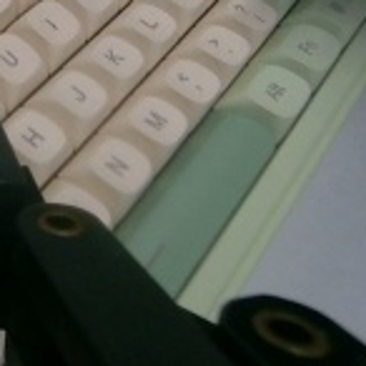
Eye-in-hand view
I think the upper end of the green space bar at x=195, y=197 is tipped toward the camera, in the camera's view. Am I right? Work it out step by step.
Ends: upper x=252, y=118; lower x=139, y=272
Axis, lower to upper (right, down, forward): (0.43, -0.62, 0.65)
Result: No
